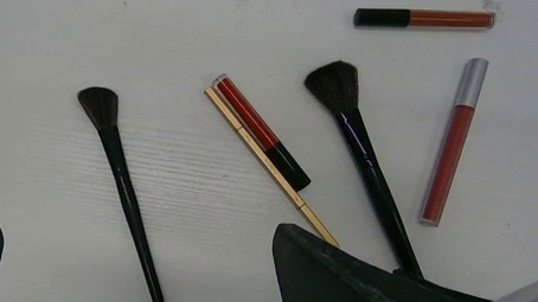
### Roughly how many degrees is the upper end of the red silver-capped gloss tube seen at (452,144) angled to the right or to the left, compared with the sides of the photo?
18 degrees to the right.

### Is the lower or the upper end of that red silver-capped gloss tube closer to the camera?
The lower end.

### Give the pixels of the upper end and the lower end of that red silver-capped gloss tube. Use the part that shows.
(479,58) and (426,225)

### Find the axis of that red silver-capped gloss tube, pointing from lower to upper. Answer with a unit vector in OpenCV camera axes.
[0.33, -0.90, 0.28]

